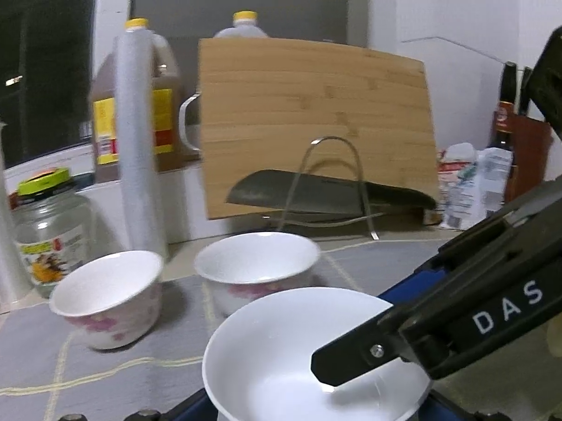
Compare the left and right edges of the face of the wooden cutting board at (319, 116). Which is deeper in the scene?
The right edge.

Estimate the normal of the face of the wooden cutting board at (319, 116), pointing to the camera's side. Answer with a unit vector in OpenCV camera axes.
[0.28, -0.07, -0.96]

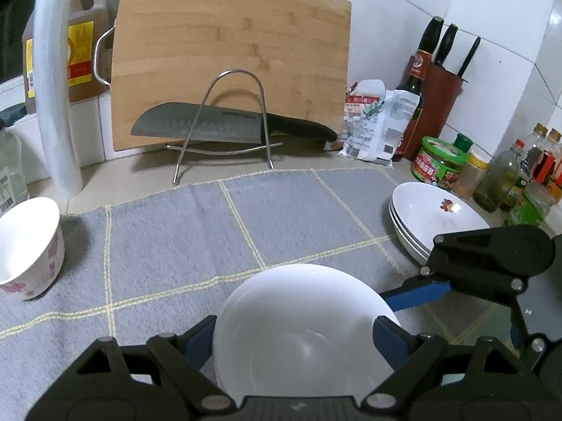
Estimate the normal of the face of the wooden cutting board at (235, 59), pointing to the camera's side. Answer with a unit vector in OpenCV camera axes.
[0.48, 0.32, -0.82]

